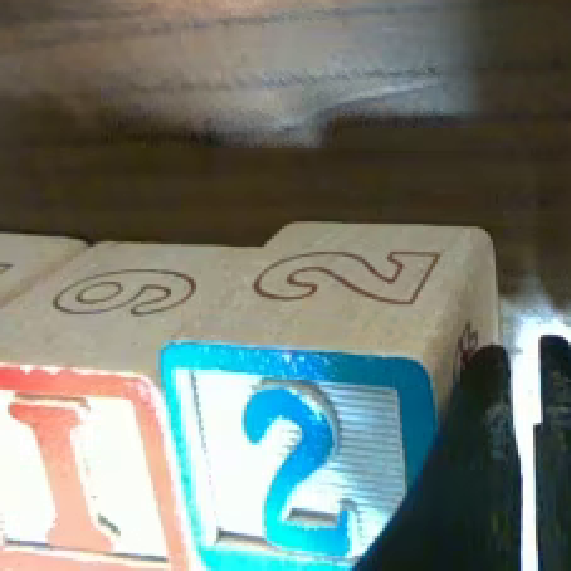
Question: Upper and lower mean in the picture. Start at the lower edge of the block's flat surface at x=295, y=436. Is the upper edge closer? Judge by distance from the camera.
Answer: Yes

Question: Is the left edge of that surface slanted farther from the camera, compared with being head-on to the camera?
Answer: Yes

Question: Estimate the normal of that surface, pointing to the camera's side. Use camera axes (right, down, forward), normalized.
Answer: [-0.40, 0.42, -0.82]

